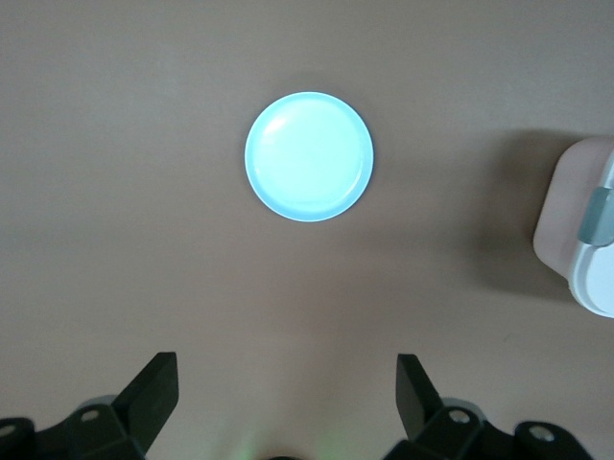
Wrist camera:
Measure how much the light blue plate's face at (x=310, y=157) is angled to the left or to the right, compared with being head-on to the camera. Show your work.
Normal (right, down, forward): [-0.03, 0.24, -0.97]
Result: 1 degree left
